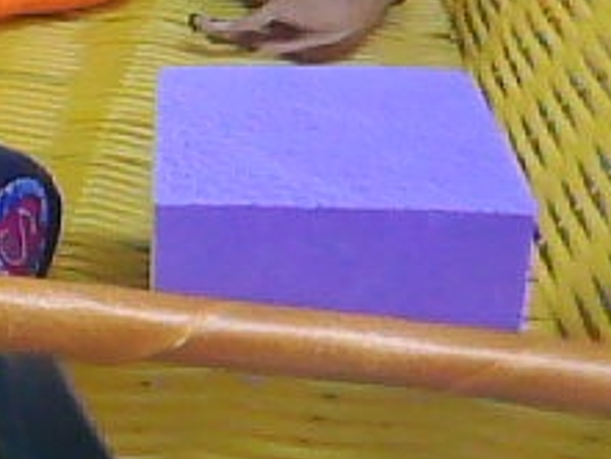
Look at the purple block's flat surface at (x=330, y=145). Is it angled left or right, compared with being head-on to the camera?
right
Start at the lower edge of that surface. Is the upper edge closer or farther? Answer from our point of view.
farther
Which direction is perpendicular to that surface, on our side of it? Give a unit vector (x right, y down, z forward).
x=0.07, y=-0.86, z=-0.51
